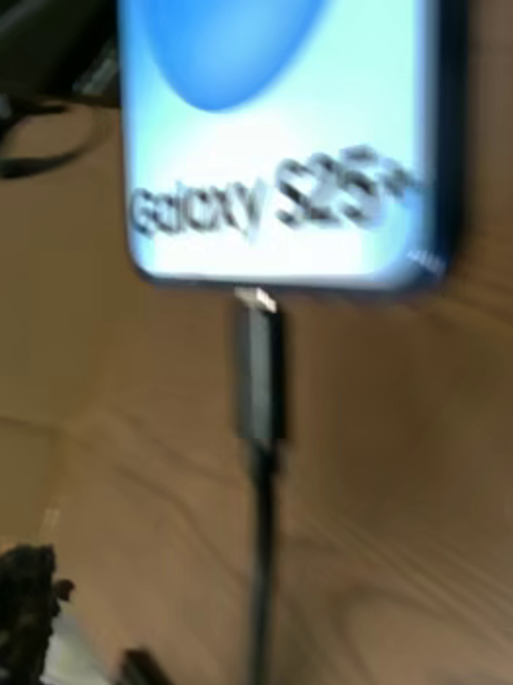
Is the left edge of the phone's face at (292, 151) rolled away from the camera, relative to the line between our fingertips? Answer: yes
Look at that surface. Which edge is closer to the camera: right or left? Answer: the right edge
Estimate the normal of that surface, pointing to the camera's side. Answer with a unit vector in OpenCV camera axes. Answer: (-0.76, 0.11, -0.64)
